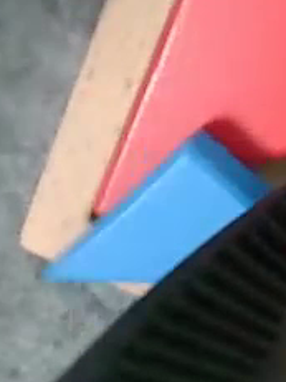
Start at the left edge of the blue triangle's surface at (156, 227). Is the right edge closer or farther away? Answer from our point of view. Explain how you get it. Normal (right, down, forward): [-0.28, 0.52, -0.81]
Result: closer
